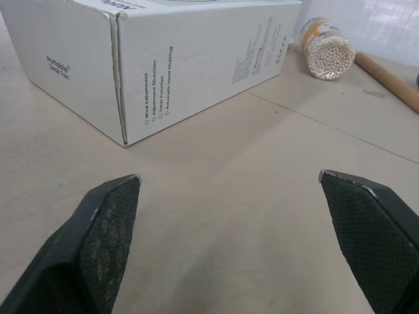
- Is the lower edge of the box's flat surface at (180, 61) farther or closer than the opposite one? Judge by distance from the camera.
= farther
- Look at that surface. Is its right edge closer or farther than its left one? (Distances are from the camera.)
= farther
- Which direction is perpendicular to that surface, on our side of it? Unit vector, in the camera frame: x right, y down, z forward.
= (0.77, 0.47, -0.42)
